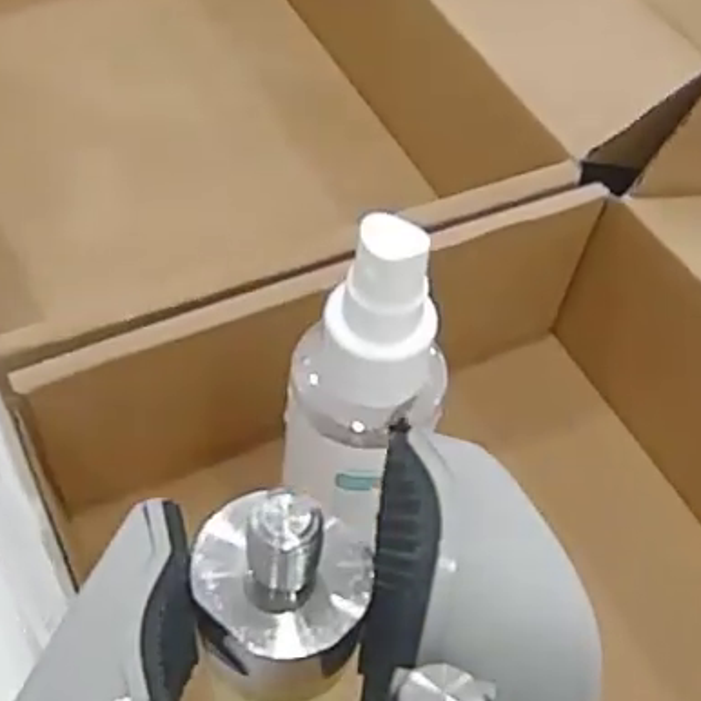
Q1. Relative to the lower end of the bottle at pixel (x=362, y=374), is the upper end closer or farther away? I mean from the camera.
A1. closer

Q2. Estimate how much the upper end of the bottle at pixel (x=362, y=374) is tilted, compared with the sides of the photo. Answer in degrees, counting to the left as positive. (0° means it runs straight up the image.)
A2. -18

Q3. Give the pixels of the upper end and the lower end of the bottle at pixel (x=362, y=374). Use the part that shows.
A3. (x=412, y=220) and (x=314, y=522)

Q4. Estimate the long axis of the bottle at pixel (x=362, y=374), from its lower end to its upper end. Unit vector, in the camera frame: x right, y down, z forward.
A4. [0.23, -0.75, -0.62]

